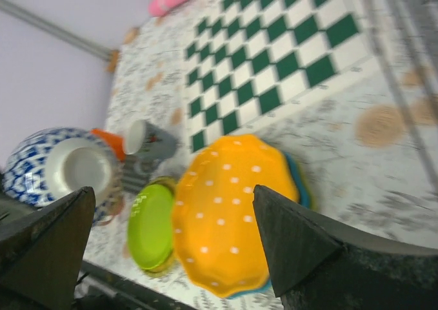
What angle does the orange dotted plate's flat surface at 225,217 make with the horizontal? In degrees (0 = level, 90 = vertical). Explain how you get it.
Normal (right, down, forward): x=-0.67, y=-0.29, z=-0.68
Up: x=-0.68, y=-0.25, z=-0.69
Result: 2°
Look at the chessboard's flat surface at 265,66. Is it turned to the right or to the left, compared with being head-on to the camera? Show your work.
Normal (right, down, forward): x=-0.68, y=-0.25, z=-0.69
Result: to the left
